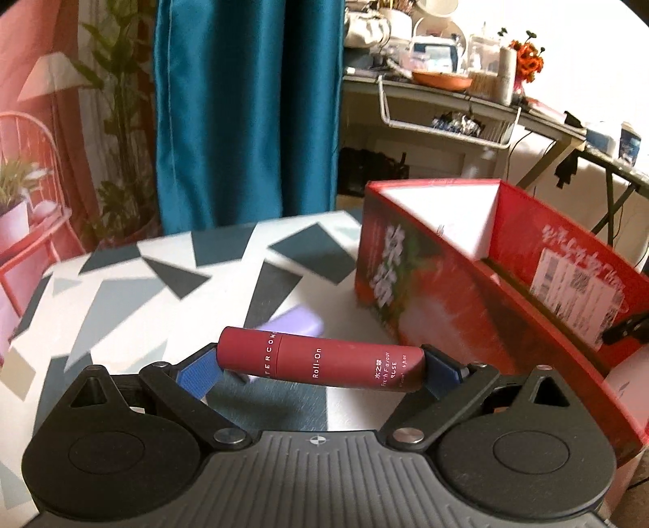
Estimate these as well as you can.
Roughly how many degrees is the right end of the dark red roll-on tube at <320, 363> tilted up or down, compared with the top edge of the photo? down by 7°
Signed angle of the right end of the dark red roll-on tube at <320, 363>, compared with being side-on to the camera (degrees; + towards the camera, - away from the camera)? 2
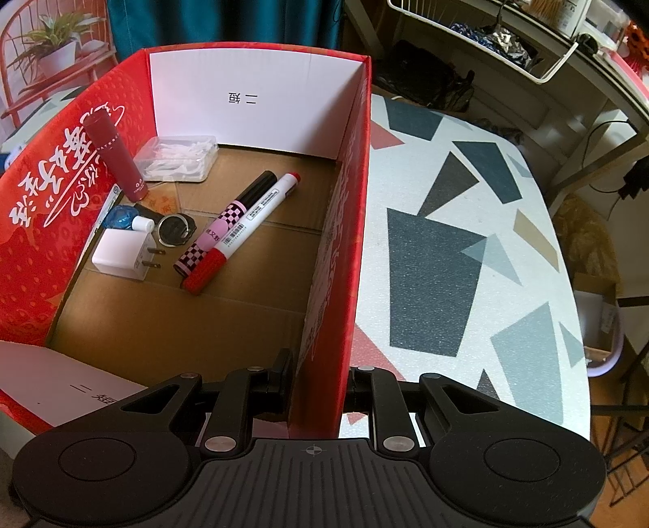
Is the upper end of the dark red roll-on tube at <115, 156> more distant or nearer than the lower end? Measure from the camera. nearer
